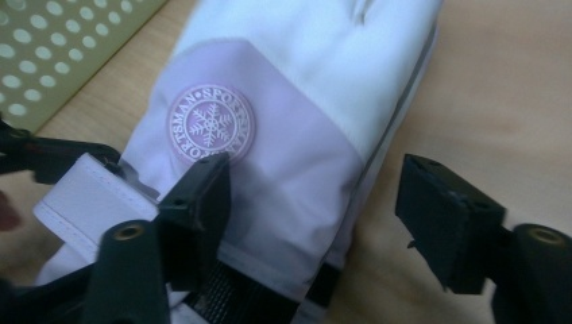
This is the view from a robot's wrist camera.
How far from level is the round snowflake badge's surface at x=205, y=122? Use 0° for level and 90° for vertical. 31°
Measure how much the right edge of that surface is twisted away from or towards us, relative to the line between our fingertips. 1° away
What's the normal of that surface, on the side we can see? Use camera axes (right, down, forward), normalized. x=0.02, y=-0.03, z=-1.00
